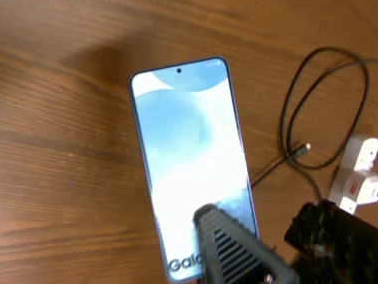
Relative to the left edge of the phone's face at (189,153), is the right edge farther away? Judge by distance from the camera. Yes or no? yes
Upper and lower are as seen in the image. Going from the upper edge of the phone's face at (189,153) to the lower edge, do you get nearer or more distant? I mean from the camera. more distant
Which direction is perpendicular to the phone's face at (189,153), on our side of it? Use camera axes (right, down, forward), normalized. (0.31, 0.13, -0.94)
